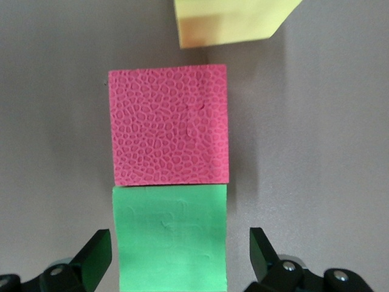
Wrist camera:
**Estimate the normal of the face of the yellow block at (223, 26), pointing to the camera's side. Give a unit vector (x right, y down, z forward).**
(0.11, 0.99, 0.03)

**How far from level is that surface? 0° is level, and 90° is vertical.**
87 deg

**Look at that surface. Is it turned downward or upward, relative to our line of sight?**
Down

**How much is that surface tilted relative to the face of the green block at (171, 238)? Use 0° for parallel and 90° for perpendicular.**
89 deg

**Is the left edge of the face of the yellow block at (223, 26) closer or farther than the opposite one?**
Closer

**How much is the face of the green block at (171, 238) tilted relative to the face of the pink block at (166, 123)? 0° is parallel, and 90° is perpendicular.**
3 deg

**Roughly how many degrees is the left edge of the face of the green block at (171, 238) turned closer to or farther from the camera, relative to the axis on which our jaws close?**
Farther by 1 deg

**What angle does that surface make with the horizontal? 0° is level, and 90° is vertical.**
3 deg

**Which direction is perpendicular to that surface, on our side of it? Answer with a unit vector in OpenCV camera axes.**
(-0.02, 0.04, -1.00)

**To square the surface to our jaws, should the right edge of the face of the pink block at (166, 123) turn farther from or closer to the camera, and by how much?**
Turn it farther from the camera by 2 deg

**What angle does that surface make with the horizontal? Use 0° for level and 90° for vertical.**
1 deg

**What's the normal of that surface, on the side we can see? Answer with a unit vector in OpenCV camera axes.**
(-0.04, 0.08, -1.00)

